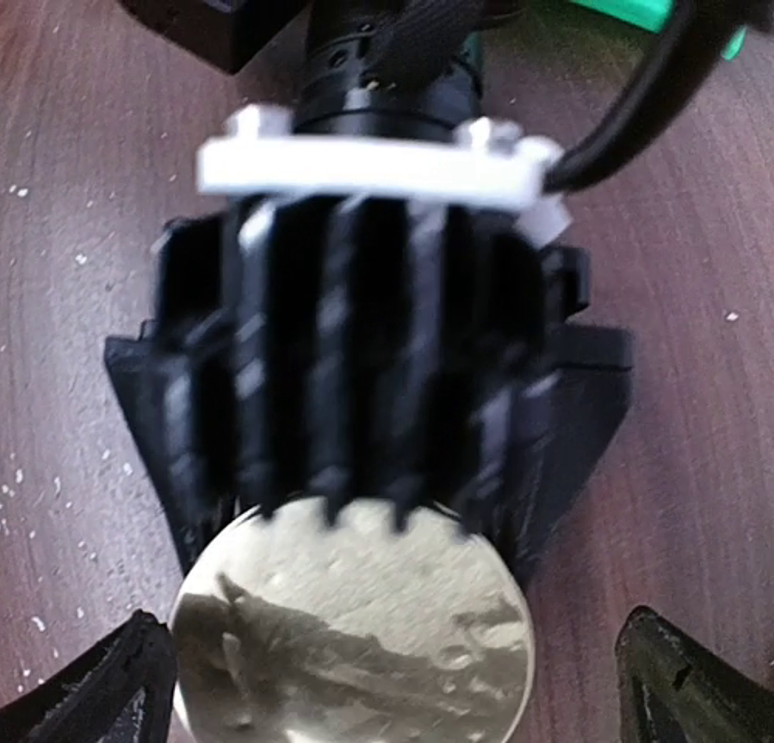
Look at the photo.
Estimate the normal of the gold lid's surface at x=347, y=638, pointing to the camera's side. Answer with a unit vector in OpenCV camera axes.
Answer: (0.08, -0.22, -0.97)
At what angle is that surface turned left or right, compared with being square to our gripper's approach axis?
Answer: 7° right
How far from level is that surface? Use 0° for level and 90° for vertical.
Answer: 4°
